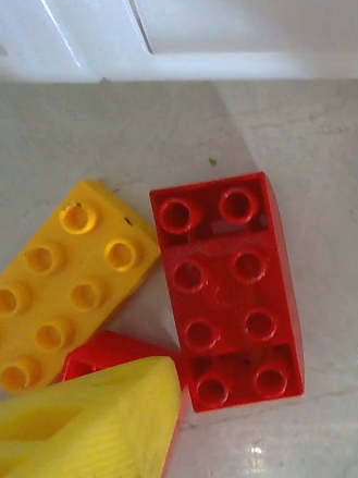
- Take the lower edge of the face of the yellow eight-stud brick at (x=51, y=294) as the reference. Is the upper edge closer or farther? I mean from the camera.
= closer
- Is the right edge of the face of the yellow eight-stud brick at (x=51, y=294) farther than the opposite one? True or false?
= false
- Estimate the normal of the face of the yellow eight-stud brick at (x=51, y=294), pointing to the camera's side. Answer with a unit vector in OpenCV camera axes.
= (-0.33, 0.13, -0.94)
